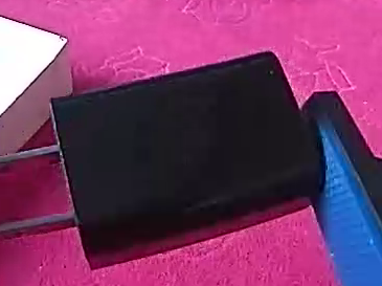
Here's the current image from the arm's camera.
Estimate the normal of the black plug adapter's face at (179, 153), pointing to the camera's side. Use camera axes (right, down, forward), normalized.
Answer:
(0.07, -0.32, -0.95)
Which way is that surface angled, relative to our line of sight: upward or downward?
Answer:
Upward.
